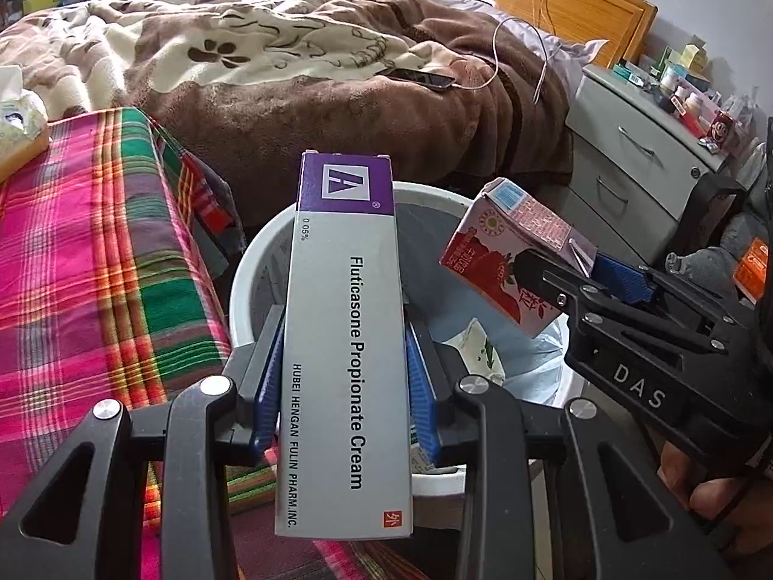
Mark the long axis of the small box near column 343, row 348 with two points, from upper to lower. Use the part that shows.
column 342, row 152 and column 345, row 539

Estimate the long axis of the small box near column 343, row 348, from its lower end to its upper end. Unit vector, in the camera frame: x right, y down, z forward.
(-0.07, -0.90, 0.44)

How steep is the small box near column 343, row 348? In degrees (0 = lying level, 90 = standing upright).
11 deg

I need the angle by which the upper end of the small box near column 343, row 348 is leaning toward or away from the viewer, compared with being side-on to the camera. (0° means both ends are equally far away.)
away from the viewer by 23 deg

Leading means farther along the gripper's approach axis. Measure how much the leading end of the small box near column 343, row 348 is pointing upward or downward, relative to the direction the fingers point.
upward by 38 deg

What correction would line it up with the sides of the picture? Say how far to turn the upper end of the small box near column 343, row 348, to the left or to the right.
0 deg

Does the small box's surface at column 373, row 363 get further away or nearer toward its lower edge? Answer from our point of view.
nearer

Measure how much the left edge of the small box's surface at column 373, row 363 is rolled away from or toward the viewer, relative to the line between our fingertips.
toward the viewer by 4 deg

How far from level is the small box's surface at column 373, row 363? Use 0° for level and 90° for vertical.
11 deg

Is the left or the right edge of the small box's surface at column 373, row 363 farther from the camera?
the right edge

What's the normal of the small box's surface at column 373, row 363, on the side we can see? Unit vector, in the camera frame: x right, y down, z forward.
(0.18, -0.44, -0.88)

